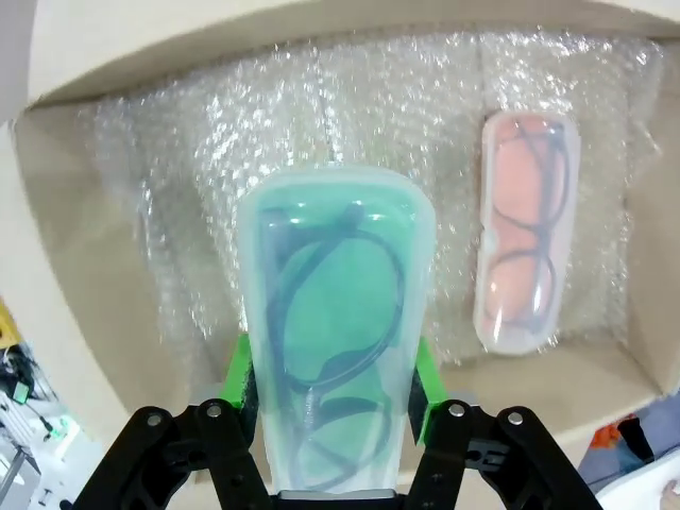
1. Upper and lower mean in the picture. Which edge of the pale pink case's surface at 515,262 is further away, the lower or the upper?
The lower edge
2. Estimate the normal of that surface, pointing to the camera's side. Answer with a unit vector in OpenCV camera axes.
(-0.11, 0.41, -0.91)
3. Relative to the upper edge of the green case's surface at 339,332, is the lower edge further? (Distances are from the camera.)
Yes
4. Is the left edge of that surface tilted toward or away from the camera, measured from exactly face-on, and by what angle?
Toward the camera by 2 deg
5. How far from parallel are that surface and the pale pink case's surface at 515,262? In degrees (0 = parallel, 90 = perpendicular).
13 deg
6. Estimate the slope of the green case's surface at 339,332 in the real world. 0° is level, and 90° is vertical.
11 deg
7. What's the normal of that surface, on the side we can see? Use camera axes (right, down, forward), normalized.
(0.03, 0.24, -0.97)
